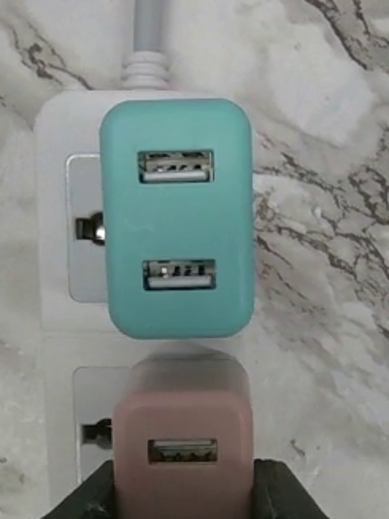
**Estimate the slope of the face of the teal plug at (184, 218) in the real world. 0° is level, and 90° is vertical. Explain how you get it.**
Normal (right, down, forward): [-0.05, 0.01, -1.00]
Up: [-0.04, 0.00, -1.00]
Result: 1°.

